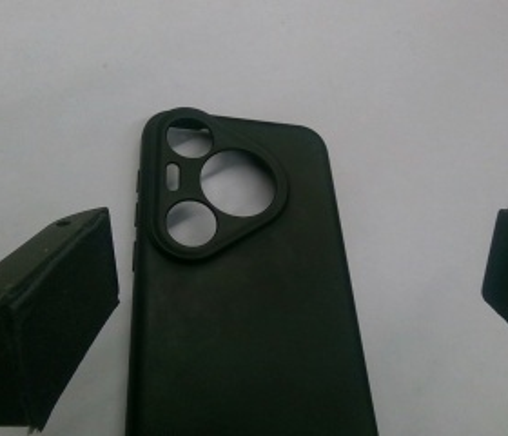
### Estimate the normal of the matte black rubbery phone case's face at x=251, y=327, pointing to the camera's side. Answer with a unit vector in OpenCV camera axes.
x=0.24, y=-0.40, z=-0.88

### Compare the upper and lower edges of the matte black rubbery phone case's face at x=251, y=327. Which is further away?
the upper edge

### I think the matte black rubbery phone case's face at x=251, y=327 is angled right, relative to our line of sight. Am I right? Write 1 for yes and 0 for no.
1

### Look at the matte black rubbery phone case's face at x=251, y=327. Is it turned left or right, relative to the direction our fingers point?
right

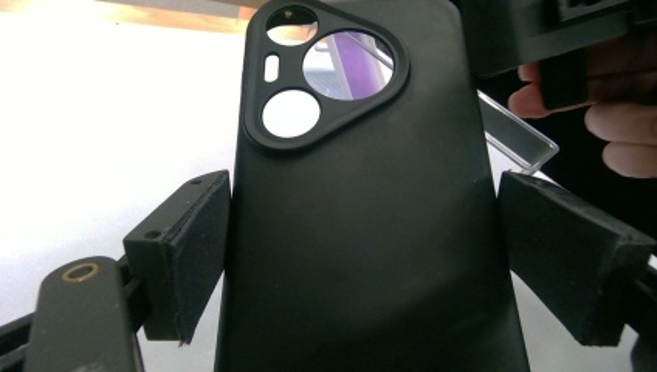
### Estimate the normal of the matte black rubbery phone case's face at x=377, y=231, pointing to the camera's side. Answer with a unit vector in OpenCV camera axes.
x=-0.06, y=-0.28, z=-0.96

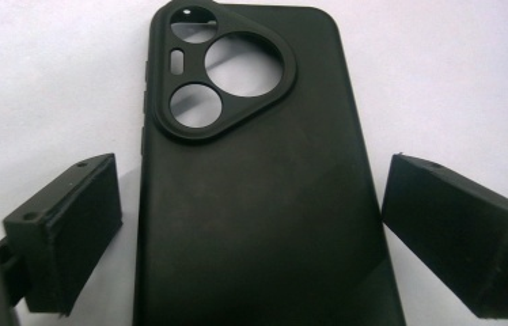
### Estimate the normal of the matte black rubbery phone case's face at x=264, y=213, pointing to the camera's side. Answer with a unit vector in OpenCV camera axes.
x=0.16, y=-0.32, z=-0.94

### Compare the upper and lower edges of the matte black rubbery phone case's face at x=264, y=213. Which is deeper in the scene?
the upper edge

